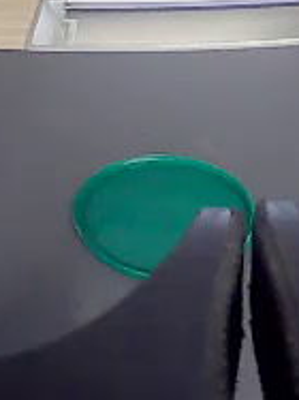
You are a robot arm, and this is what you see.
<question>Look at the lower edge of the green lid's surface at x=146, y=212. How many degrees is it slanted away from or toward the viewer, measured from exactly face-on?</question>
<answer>Toward by 41°.</answer>
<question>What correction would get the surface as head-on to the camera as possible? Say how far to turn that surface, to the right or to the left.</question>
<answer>Turn it right by 5°.</answer>
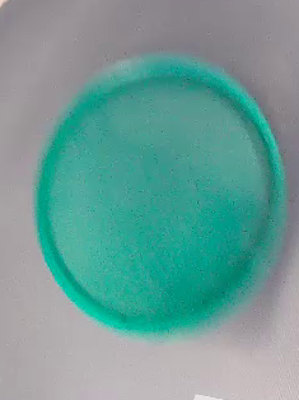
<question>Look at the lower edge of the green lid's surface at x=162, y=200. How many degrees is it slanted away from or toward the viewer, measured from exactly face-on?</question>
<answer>Toward by 4°.</answer>
